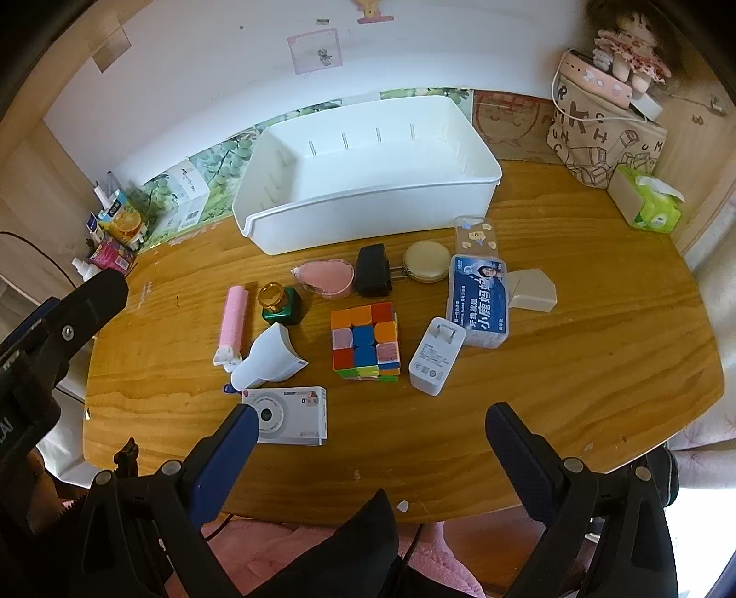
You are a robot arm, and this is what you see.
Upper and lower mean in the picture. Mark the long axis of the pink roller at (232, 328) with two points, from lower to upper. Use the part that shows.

(226, 372) and (239, 285)

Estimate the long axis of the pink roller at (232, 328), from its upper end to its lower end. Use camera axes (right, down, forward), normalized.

[0.07, 0.84, -0.53]

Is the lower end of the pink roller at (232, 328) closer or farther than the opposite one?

closer

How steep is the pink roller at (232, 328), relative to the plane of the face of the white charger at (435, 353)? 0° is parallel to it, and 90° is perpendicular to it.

4 degrees

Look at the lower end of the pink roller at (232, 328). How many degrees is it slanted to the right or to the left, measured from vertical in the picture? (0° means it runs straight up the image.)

to the left by 9 degrees

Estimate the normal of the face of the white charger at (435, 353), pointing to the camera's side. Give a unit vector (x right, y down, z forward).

[-0.14, -0.47, -0.87]

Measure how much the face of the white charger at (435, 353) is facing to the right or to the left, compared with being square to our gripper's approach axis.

to the left by 9 degrees

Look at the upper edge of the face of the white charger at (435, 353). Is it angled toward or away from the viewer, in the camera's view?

away from the viewer

